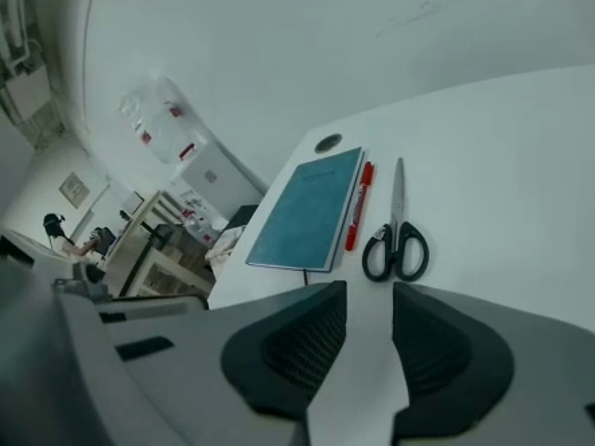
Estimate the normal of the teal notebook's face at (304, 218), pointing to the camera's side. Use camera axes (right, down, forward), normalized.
x=-0.61, y=-0.56, z=-0.57

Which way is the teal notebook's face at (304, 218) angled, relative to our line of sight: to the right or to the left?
left

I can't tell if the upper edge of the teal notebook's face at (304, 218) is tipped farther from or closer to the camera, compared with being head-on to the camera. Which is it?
farther

